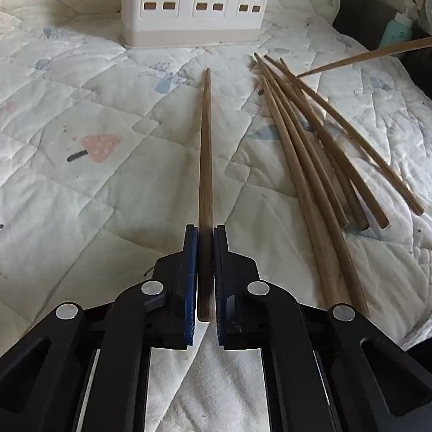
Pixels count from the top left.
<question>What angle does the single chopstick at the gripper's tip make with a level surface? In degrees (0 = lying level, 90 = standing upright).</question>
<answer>5 deg</answer>
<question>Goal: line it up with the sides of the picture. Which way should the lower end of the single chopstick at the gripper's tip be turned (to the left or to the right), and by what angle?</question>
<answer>0 deg</answer>
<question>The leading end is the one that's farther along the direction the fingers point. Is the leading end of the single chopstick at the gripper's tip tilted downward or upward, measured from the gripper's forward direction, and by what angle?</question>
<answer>25 deg upward</answer>
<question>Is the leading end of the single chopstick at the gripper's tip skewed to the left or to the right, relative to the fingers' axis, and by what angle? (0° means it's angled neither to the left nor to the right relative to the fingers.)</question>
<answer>0 deg</answer>
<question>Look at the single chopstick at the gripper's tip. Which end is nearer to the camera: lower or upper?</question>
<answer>the lower end</answer>
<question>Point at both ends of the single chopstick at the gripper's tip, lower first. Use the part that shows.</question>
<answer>(205, 321) and (206, 68)</answer>
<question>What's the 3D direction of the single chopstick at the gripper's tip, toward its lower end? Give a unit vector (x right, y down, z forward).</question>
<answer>(0.02, 0.78, -0.63)</answer>
